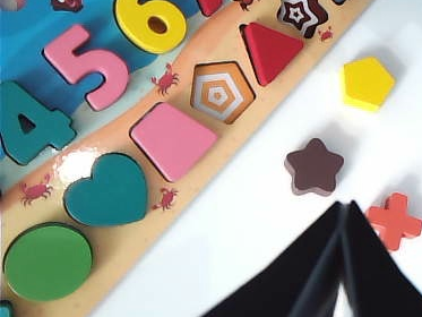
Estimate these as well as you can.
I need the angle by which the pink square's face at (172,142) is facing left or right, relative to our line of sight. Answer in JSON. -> {"direction": "right", "degrees": 5}
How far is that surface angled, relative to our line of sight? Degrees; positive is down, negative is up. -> -6
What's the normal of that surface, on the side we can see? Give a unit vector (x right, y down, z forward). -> x=0.15, y=-0.07, z=-0.99
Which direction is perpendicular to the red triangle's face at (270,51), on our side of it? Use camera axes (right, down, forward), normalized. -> x=0.26, y=-0.11, z=-0.96
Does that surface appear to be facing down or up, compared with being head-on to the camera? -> up
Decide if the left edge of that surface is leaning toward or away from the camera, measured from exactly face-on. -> toward
